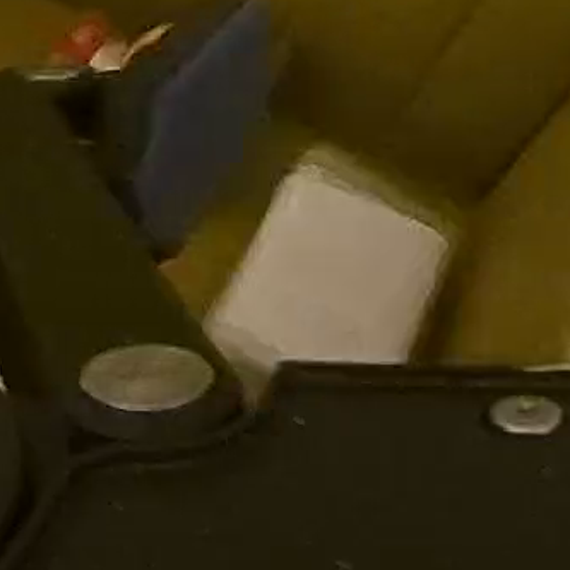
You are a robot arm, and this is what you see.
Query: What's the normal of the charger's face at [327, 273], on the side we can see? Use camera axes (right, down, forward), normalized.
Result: [0.20, -0.39, -0.90]
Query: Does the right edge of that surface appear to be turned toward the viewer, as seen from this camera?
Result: no
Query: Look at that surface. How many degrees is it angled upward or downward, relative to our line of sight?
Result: 24 degrees up
